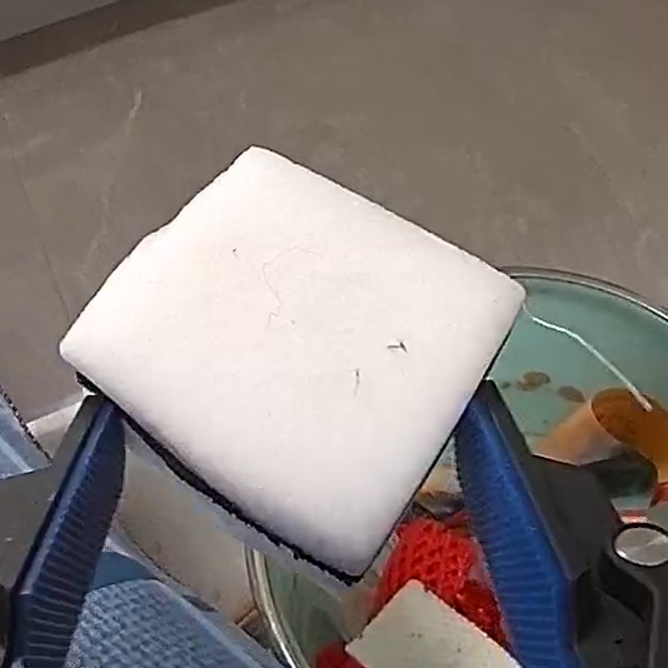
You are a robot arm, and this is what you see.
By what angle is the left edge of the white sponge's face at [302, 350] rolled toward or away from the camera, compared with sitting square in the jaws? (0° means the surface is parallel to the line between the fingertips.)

0 degrees

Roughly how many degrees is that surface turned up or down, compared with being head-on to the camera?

up by 28 degrees

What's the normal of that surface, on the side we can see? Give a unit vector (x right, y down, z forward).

(0.07, -0.49, -0.87)

